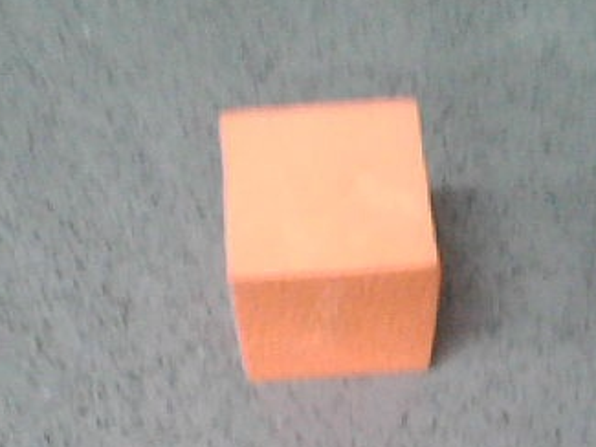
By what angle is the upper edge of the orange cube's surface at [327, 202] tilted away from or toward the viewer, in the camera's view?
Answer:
41° away
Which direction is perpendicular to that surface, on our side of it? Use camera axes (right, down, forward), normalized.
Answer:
[-0.04, -0.64, -0.77]
